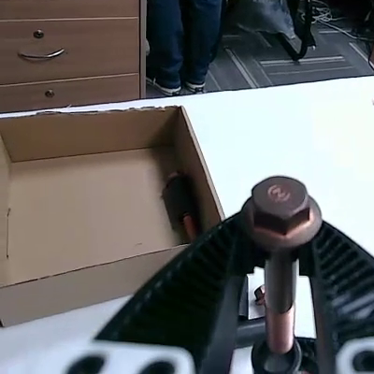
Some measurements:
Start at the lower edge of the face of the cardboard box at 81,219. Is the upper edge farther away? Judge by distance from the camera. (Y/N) Y
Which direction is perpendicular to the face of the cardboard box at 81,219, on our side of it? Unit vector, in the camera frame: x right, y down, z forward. [0.06, -0.65, -0.76]
